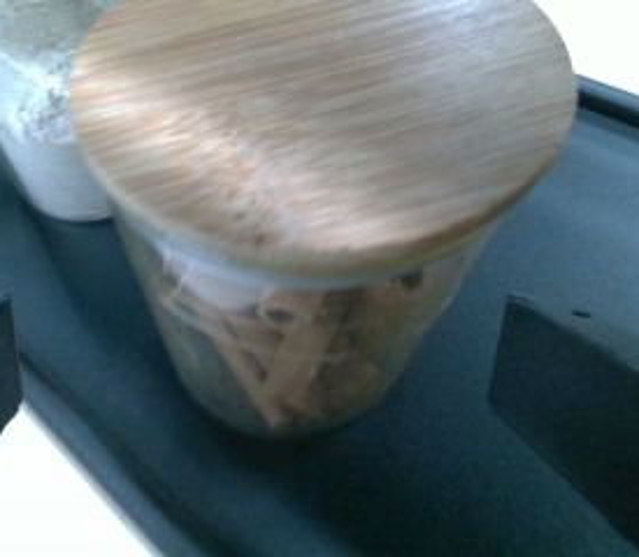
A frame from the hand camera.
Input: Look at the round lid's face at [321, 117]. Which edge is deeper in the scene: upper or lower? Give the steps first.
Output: Normal (right, down, forward): x=0.09, y=-0.51, z=-0.85
Result: upper
